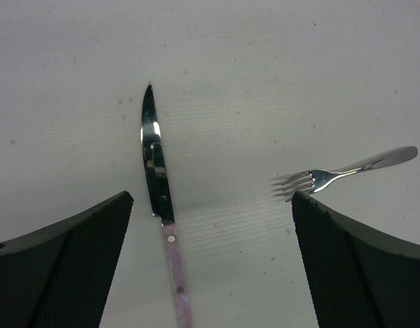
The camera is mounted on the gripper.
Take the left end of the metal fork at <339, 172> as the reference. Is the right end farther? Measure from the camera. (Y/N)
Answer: Y
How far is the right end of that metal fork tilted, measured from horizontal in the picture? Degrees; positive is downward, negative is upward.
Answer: -16
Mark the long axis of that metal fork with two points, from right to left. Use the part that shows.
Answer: <418, 151> and <274, 191>
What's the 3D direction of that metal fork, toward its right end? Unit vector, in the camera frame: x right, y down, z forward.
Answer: (0.96, -0.23, 0.15)
